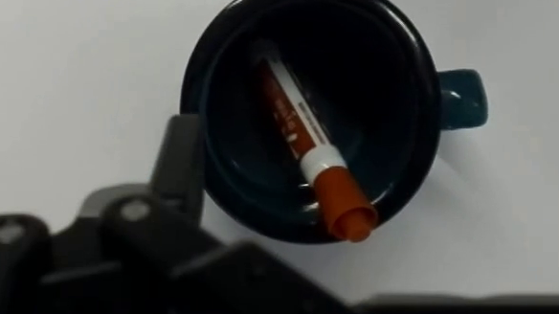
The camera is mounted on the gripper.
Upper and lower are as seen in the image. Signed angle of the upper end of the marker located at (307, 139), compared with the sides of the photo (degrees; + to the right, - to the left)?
-29
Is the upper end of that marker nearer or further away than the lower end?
Further away.
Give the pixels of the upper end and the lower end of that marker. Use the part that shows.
(254, 43) and (363, 239)
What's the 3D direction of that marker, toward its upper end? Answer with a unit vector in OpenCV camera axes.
(-0.33, -0.67, 0.67)
